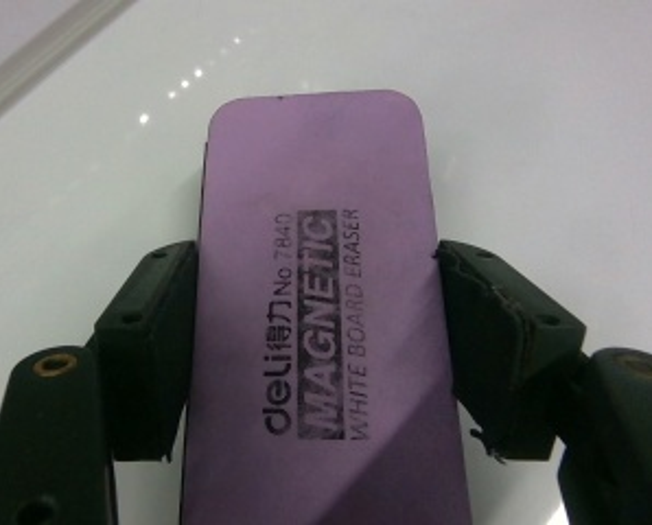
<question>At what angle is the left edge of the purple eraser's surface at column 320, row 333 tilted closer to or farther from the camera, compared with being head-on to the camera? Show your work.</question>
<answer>Normal (right, down, forward): (0.04, -0.36, -0.93)
Result: Closer to the camera by 2°.</answer>
